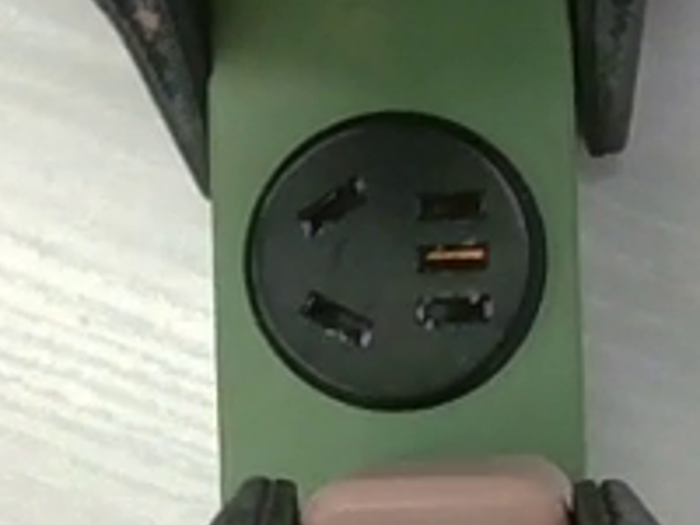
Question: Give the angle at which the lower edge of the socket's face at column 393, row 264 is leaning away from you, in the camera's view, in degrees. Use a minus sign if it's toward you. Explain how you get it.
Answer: Normal (right, down, forward): [-0.14, -0.01, -0.99]
Result: -1

